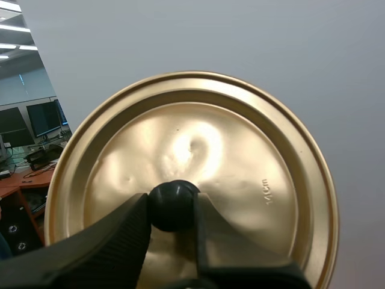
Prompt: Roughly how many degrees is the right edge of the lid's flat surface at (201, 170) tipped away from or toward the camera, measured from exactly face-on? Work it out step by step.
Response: Normal (right, down, forward): x=-0.15, y=-0.23, z=-0.96
Result: 7 deg toward the camera

